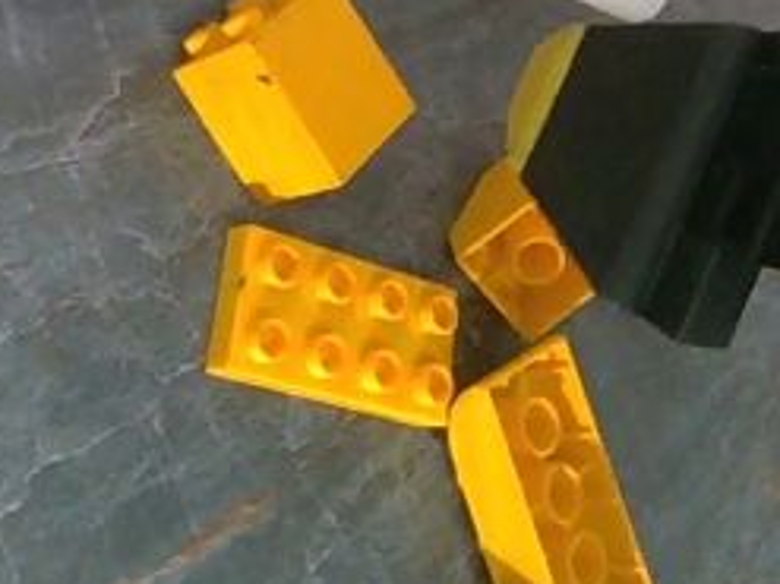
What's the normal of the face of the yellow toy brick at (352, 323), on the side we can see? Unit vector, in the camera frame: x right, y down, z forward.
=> x=0.62, y=-0.11, z=-0.78
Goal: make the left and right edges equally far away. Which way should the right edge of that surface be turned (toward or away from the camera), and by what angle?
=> turn it 37 deg toward the camera
